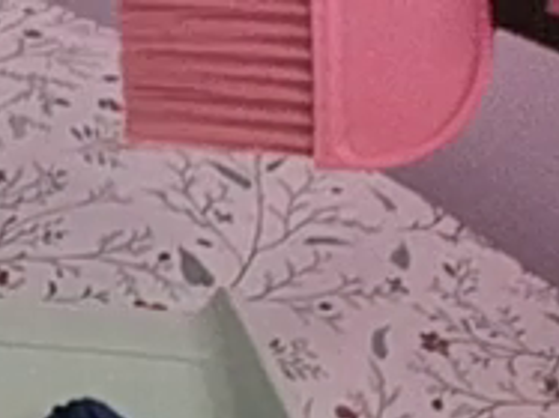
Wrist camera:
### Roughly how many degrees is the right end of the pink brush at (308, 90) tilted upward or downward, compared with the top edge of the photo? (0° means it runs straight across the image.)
2 degrees down

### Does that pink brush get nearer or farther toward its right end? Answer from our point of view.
nearer

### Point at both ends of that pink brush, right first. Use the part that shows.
(495, 102) and (122, 91)

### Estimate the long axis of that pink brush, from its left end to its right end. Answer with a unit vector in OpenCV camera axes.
[0.98, 0.02, -0.20]

